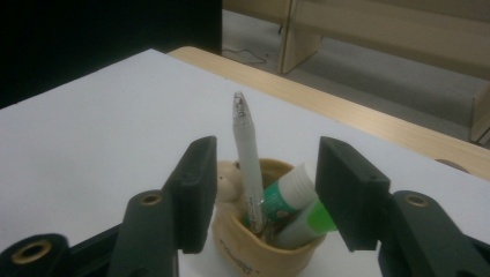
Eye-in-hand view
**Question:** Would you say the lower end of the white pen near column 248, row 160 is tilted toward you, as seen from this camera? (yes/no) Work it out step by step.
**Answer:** Ends: lower column 259, row 232; upper column 238, row 92
Axis, upper to lower (right, down, forward): [0.13, 0.87, 0.48]
Result: no

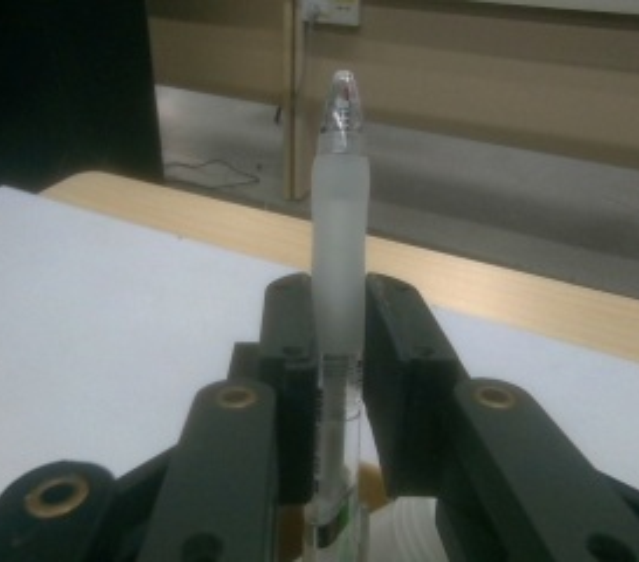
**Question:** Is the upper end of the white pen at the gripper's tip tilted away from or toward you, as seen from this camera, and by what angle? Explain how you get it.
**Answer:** Ends: upper column 345, row 71; lower column 333, row 560
Axis, lower to upper (right, down, forward): [0.03, -0.99, 0.13]
Result: 6° away

